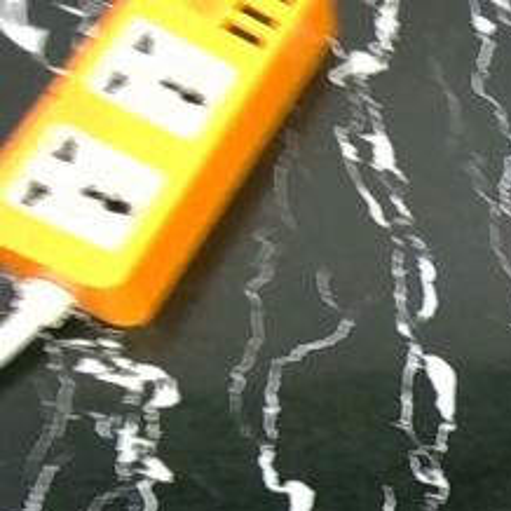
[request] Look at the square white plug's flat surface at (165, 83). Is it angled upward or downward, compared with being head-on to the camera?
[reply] Upward.
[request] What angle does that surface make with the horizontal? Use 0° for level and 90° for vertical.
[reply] 1°.
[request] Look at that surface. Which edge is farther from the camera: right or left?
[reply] The left edge.
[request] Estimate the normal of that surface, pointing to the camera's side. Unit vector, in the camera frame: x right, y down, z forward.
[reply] [-0.08, -0.44, -0.89]
